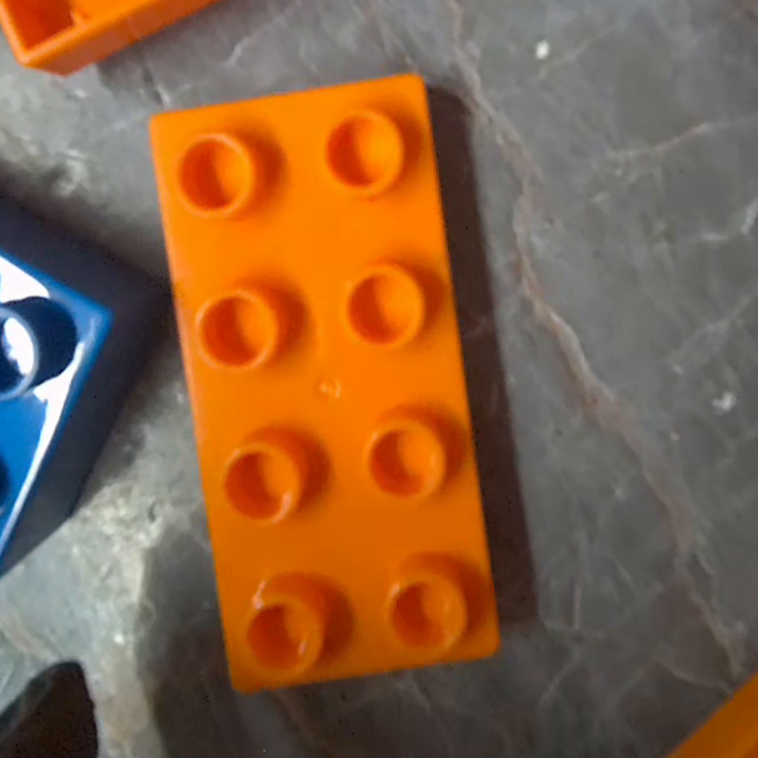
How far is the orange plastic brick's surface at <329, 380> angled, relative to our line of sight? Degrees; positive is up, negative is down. -10
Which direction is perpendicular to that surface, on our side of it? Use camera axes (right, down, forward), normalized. (-0.03, 0.17, -0.99)
